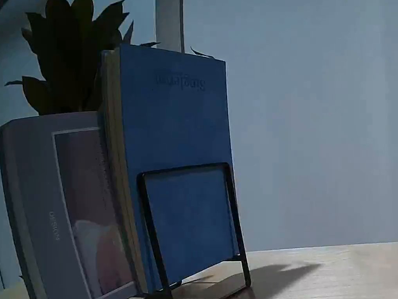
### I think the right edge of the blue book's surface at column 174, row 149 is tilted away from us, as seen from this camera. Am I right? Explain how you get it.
Normal (right, down, forward): (0.76, -0.06, -0.65)
Result: Yes

